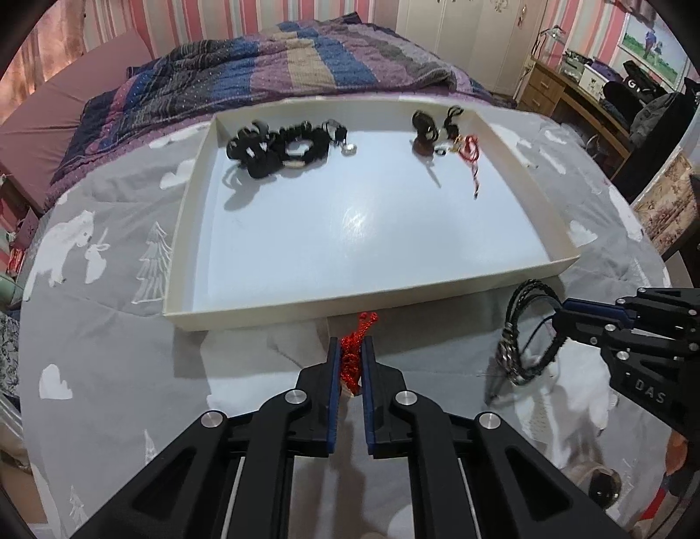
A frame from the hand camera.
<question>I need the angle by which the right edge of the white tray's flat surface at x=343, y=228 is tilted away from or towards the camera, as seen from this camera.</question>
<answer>Away by 4 deg.</answer>
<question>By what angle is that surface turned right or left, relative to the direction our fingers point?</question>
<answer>Right by 4 deg.</answer>
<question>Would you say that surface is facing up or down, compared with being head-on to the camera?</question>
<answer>Up.</answer>
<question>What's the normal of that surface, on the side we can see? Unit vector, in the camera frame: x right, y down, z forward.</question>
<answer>(0.07, -0.48, -0.87)</answer>
